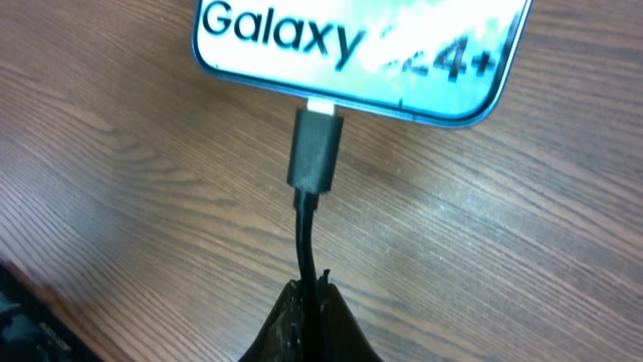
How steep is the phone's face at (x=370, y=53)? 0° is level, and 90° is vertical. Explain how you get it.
Normal (right, down, forward): (-0.29, 0.16, -0.94)
Up: (-0.24, -0.18, -0.95)
Result: 20 degrees
